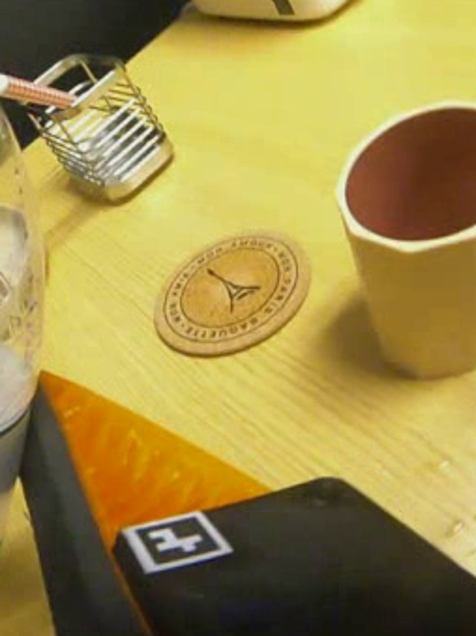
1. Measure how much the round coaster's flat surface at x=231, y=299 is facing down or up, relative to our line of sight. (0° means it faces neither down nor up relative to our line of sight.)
Up by 37 degrees.
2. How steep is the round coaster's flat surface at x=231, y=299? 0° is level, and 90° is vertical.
2 degrees.
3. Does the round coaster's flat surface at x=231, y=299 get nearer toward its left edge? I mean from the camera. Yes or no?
No.
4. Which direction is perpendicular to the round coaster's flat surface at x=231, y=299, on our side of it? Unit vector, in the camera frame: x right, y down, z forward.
(-0.26, -0.55, -0.79)
